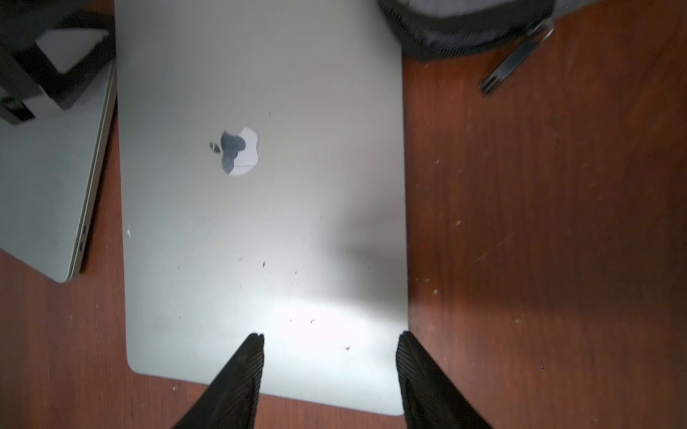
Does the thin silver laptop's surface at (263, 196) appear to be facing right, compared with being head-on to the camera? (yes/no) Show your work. Normal (right, down, forward): x=-0.23, y=0.04, z=-0.97
Result: no
